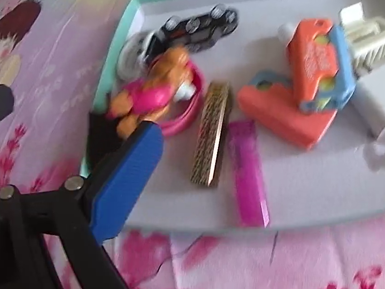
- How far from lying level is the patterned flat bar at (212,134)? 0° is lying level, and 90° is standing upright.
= 4°
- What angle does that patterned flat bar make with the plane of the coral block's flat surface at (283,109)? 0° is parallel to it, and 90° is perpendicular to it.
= 6°
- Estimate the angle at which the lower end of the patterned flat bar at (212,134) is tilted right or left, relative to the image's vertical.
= left by 9°
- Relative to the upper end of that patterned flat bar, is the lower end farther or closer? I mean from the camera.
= closer
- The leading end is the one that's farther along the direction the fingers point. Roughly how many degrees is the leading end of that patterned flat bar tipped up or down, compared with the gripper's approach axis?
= up by 39°
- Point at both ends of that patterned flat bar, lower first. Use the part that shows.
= (204,186) and (221,81)
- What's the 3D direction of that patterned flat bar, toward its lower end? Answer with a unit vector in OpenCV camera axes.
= x=-0.19, y=0.95, z=-0.23
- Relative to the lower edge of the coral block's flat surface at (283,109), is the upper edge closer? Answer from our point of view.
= no
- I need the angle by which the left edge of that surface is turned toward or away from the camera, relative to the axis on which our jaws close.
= away from the camera by 4°
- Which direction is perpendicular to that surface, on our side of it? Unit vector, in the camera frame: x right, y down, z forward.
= x=-0.31, y=-0.38, z=-0.87
